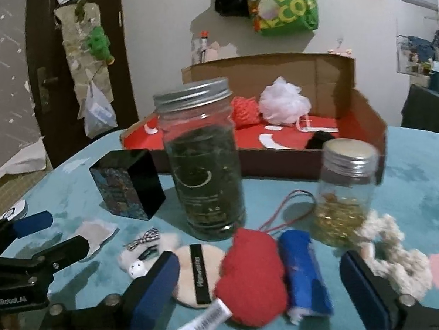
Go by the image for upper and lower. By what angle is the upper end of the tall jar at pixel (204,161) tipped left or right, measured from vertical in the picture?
left by 11 degrees
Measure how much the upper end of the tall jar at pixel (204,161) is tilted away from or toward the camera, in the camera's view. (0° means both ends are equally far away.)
toward by 26 degrees
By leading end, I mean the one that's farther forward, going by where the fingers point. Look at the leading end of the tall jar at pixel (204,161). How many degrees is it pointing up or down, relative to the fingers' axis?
down by 72 degrees
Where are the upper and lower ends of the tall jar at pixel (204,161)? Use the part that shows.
(190,82) and (221,239)
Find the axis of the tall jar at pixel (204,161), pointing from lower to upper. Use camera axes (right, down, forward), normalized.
[-0.15, -0.90, -0.41]
